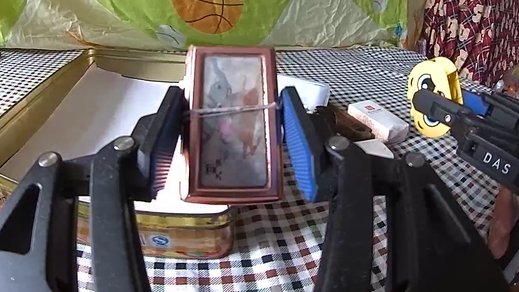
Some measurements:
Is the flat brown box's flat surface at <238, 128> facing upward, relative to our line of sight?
yep
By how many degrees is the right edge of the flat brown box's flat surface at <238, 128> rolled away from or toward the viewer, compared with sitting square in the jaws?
away by 4 degrees
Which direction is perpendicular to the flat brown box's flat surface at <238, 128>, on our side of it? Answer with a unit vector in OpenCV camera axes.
(0.18, -0.08, -0.98)
